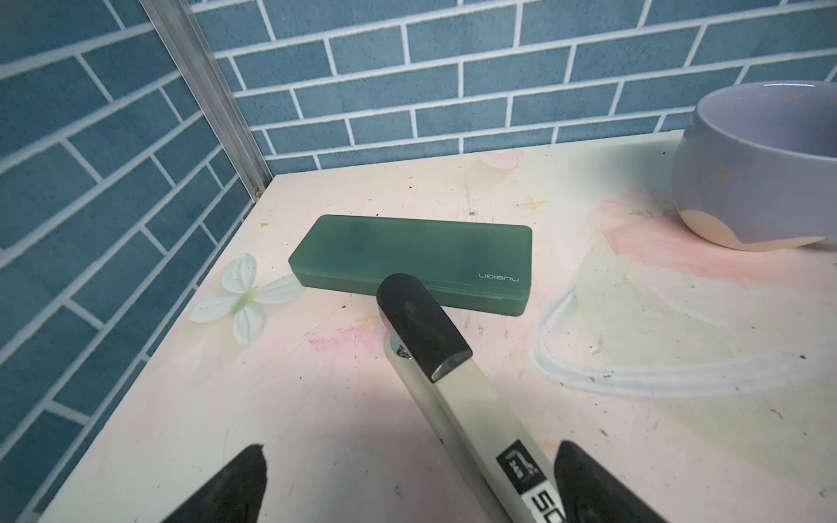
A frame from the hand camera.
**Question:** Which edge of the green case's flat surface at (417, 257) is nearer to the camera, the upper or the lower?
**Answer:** Lower.

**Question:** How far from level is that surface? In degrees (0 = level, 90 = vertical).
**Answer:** 2°.

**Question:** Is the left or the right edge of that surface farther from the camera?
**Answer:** Left.

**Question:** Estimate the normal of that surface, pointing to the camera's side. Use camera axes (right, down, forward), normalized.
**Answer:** (-0.12, -0.70, -0.71)

